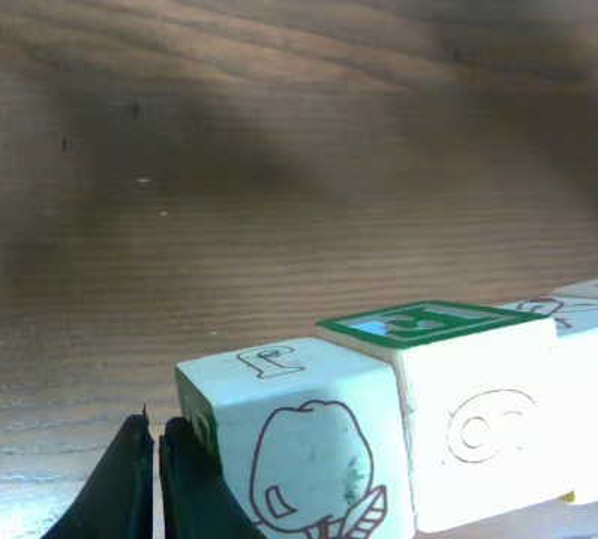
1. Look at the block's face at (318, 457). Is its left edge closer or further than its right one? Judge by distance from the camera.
Closer
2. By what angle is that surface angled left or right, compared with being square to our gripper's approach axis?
Right by 13°
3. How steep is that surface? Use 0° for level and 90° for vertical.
11°
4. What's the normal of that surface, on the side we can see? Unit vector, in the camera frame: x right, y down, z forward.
[0.47, 0.03, -0.88]
